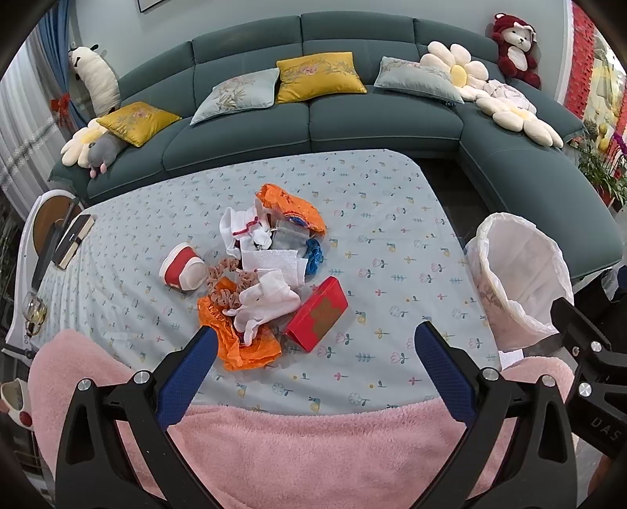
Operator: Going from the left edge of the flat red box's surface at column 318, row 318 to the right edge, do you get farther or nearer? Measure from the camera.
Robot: Farther.
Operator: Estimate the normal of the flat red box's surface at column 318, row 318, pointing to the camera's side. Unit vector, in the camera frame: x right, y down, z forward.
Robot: (0.64, 0.15, -0.76)
